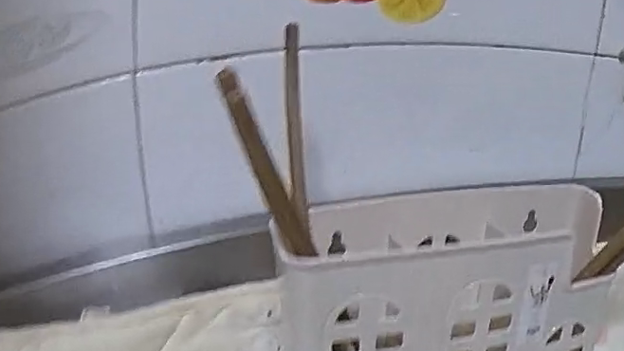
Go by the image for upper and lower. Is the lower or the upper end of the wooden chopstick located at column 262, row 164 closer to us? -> the upper end
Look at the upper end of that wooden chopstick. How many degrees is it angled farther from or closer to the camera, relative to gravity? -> closer to the camera by 24 degrees
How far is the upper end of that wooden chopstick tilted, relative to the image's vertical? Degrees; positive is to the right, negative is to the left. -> -24
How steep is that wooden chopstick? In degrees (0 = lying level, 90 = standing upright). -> 61 degrees
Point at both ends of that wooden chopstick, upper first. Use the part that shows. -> column 222, row 68 and column 306, row 259
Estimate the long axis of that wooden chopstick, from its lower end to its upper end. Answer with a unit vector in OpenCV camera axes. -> x=-0.27, y=-0.69, z=-0.67
